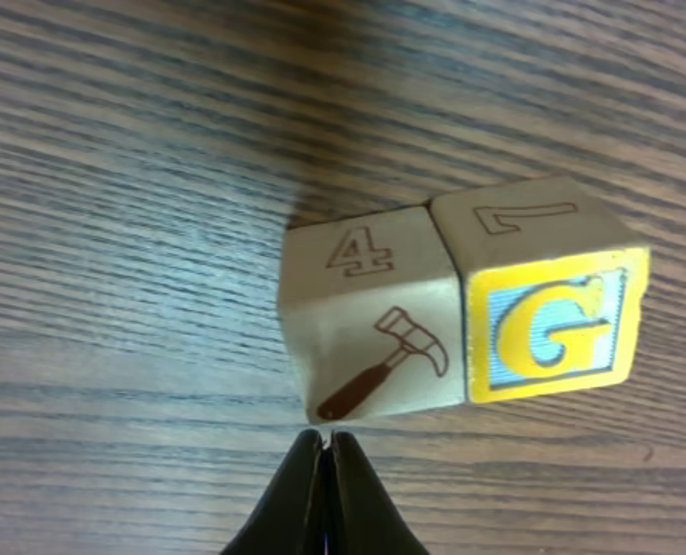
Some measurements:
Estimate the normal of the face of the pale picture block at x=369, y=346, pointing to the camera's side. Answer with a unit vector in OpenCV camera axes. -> [0.08, 0.44, -0.89]
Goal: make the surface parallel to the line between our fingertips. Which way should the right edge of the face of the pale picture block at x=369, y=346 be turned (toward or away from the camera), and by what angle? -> turn it toward the camera by 3 degrees
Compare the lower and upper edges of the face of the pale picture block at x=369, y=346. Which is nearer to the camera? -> upper
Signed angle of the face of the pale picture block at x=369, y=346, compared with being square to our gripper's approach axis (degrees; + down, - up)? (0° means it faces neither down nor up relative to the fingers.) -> 1
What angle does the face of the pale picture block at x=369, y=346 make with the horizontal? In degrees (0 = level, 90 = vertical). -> 6 degrees
